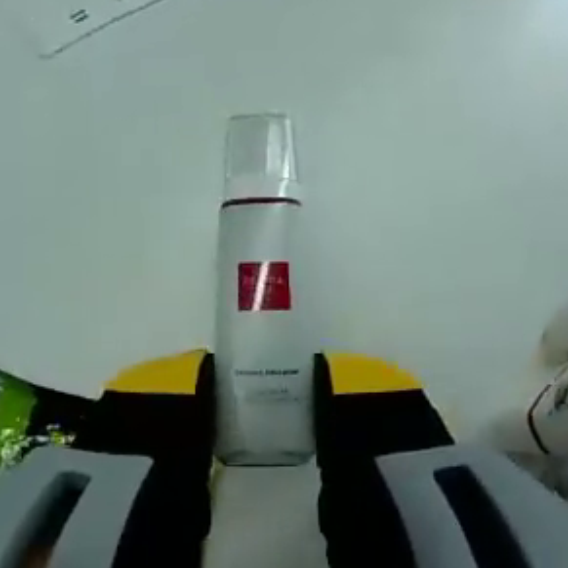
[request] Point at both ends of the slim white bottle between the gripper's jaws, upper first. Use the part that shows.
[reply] (262, 114) and (256, 464)
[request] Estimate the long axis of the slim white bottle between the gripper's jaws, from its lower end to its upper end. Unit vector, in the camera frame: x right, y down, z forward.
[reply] x=-0.01, y=-0.94, z=0.34
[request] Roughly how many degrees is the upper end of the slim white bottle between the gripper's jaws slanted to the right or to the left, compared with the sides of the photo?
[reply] 1° right.
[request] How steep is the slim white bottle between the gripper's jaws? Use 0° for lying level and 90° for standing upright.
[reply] 1°.
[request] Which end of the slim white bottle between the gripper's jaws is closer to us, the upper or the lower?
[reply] Lower.
